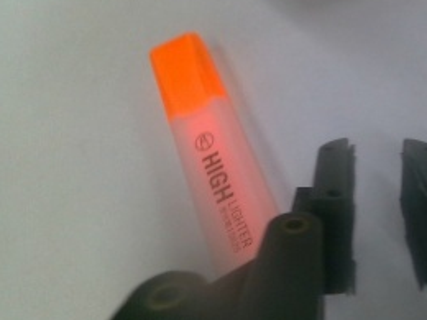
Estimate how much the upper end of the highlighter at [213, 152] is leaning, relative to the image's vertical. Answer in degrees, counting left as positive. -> 19
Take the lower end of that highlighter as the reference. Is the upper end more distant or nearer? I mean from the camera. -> more distant
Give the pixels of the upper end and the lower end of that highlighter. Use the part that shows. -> [173, 36] and [252, 262]
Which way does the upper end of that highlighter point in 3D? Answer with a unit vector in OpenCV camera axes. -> x=-0.27, y=-0.82, z=0.51
